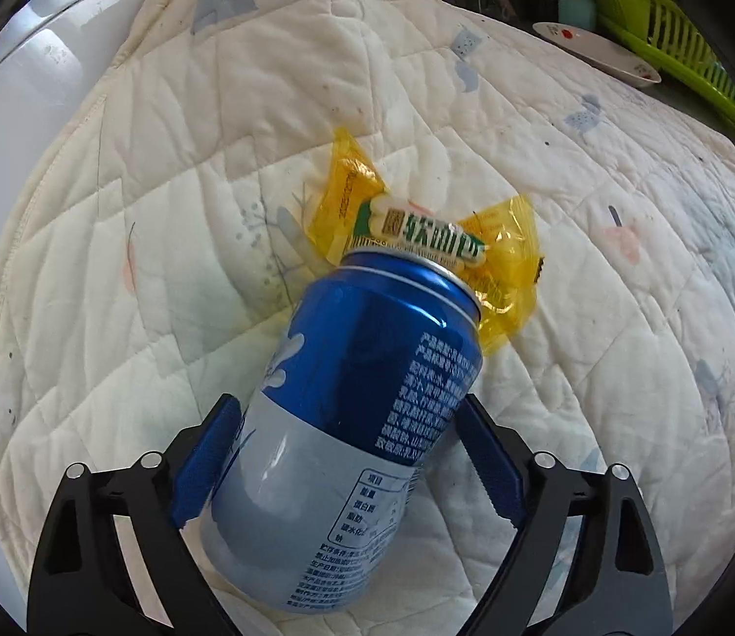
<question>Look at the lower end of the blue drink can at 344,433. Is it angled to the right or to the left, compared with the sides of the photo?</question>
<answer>Left.</answer>
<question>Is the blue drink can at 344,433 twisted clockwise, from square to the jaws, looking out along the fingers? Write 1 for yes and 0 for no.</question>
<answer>1</answer>
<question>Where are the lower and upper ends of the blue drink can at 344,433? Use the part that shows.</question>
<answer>246,594 and 430,261</answer>
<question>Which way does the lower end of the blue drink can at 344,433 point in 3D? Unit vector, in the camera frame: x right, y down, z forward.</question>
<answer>x=-0.45, y=0.88, z=-0.15</answer>
